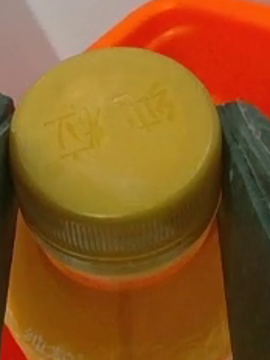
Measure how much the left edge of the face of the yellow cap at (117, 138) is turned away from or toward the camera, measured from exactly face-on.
Away by 6°

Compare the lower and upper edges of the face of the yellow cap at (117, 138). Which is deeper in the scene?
Upper

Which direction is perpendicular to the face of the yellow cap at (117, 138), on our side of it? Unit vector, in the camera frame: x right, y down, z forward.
(-0.07, -0.47, -0.88)

